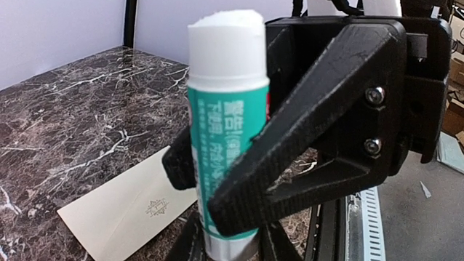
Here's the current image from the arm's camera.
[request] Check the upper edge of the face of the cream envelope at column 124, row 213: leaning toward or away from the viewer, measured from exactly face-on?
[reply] Away from the viewer
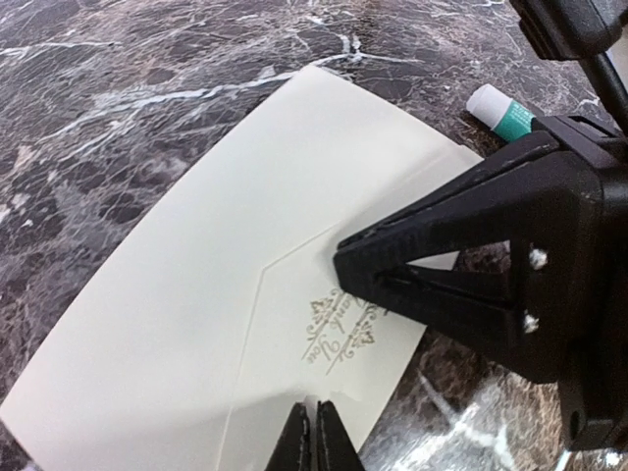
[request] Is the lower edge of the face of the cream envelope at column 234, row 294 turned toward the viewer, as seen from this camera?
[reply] Yep
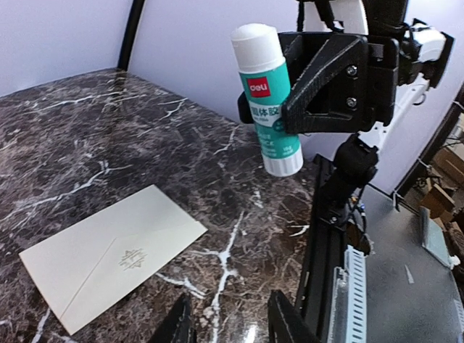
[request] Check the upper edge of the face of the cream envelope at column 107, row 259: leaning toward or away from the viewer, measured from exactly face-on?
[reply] Away from the viewer
